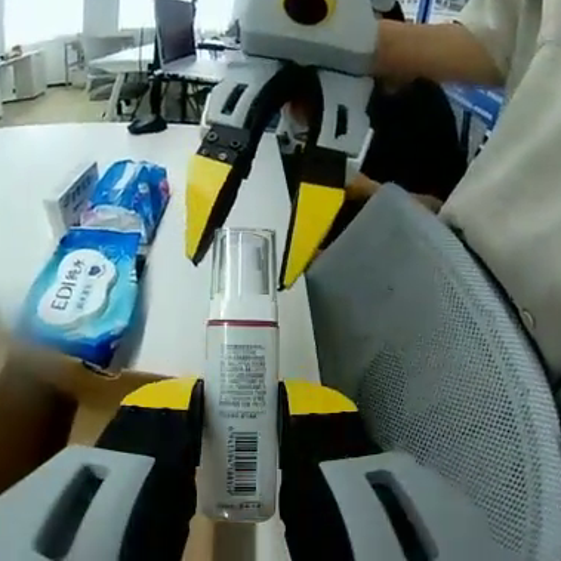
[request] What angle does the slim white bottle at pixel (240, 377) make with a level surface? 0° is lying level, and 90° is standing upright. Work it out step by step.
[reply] Ends: lower (233, 521); upper (246, 229)
Axis, upper to lower (right, down, forward): x=0.01, y=0.94, z=-0.35
Up: x=0.19, y=-0.67, z=-0.71
Result: 22°.
